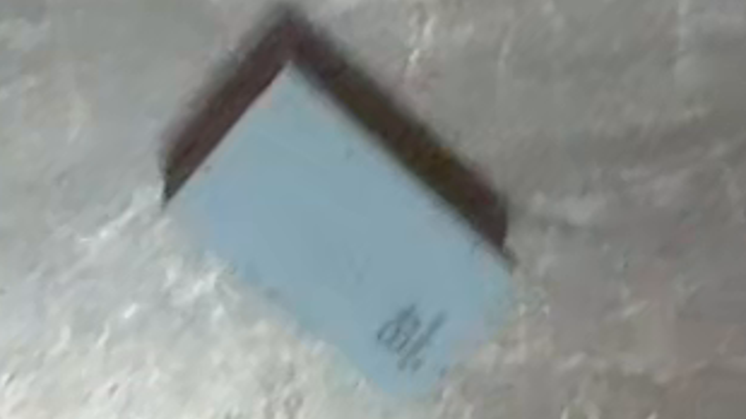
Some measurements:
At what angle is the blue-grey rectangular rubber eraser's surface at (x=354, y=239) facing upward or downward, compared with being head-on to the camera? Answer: Downward by 21 degrees
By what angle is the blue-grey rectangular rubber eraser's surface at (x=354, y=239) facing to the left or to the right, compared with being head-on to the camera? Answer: To the right by 9 degrees
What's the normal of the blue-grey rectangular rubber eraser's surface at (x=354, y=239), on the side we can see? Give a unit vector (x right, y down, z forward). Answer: x=0.16, y=0.34, z=-0.93
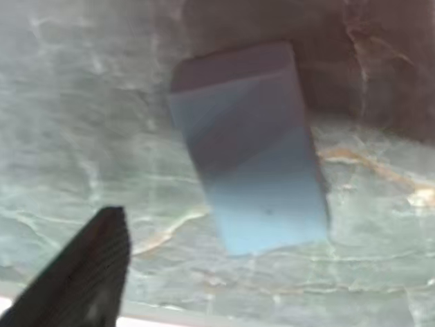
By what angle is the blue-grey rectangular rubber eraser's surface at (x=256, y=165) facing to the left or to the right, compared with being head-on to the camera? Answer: 0 degrees
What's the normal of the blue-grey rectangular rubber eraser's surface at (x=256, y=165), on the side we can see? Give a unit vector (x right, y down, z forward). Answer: x=-0.07, y=0.71, z=-0.70
